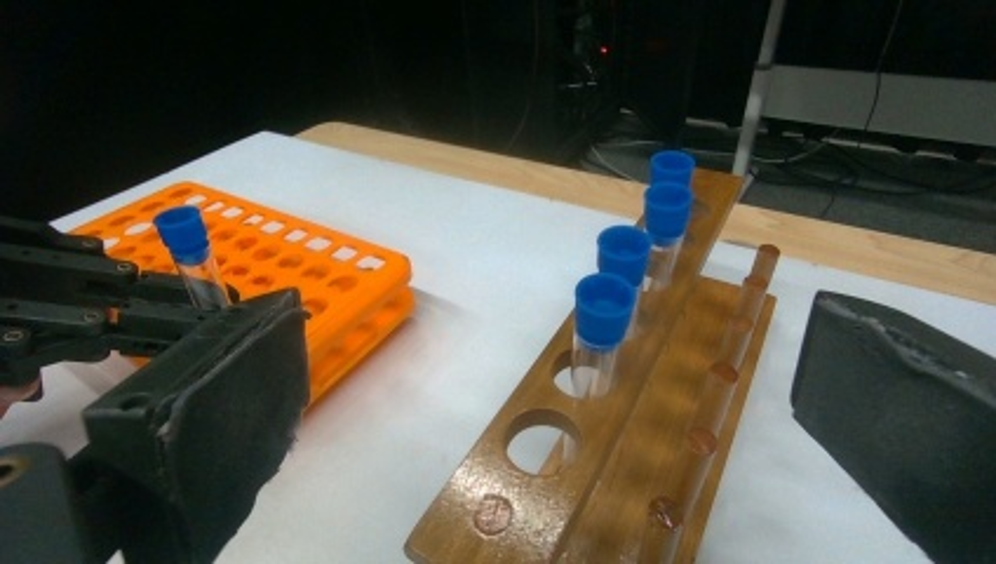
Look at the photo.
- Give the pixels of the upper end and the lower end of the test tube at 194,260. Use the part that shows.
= 173,208 and 214,310
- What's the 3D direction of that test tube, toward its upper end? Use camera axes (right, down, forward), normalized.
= [0.09, -0.74, -0.67]
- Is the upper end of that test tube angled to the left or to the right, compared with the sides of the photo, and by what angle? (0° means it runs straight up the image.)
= 22° left
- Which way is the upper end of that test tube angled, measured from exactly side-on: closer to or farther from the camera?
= Closer
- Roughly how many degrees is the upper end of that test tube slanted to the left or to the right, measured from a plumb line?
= 5° right
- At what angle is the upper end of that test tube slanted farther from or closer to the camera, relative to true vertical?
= 9° closer
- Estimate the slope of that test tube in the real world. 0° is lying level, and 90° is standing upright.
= 80°
